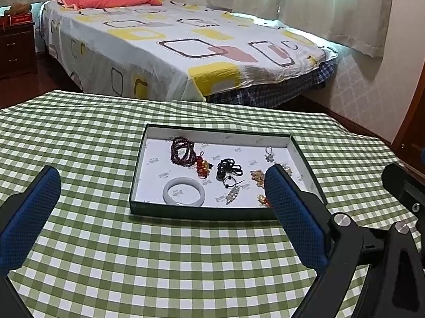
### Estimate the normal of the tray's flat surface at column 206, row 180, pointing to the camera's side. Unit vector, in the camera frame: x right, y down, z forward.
(0.18, -0.75, -0.64)

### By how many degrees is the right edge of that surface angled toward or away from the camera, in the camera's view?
Away by 14°

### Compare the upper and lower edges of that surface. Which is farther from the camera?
Upper

